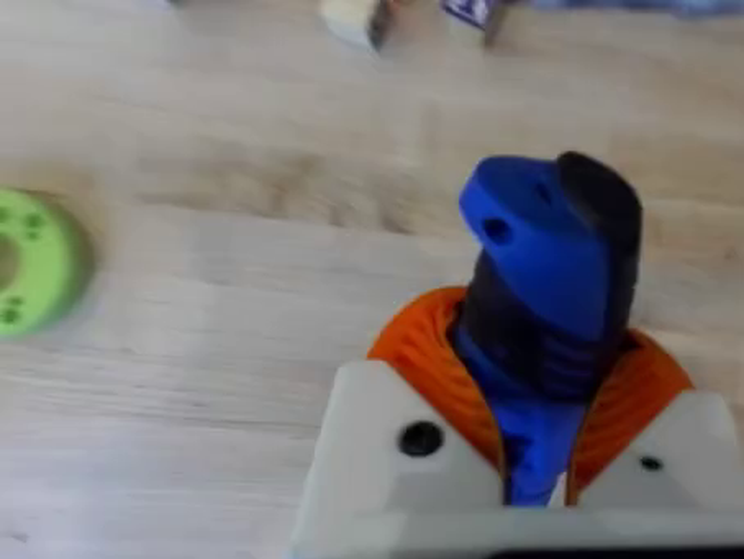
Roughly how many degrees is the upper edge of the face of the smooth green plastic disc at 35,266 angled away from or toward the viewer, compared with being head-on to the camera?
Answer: away by 4°
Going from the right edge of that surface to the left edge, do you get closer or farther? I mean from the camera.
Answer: farther
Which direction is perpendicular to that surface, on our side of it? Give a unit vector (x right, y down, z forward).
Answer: (-0.16, -0.04, -0.99)
